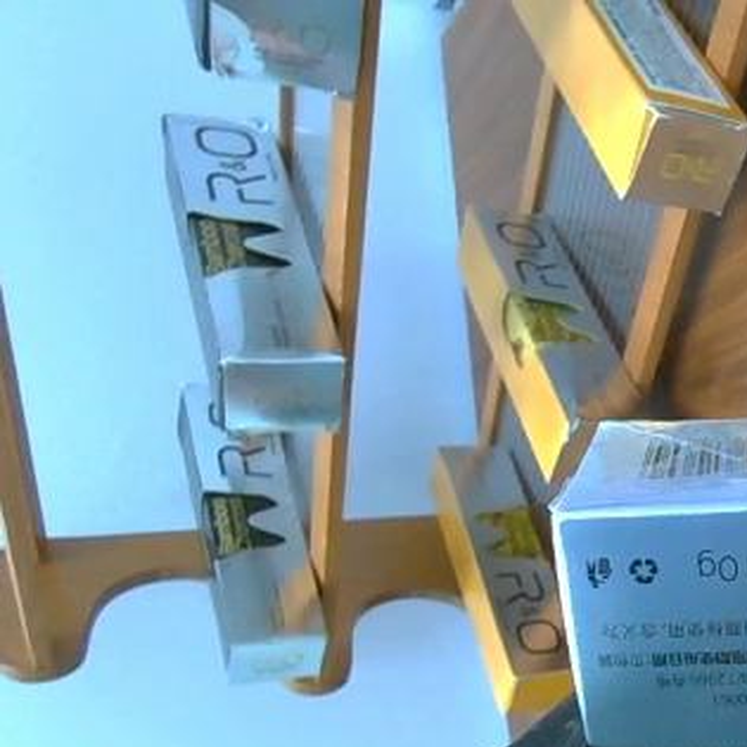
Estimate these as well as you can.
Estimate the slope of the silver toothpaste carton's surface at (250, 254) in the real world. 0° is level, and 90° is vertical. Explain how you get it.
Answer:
Normal (right, down, forward): [0.05, -0.74, -0.67]
Up: [-0.97, 0.02, -0.23]
Result: 85°
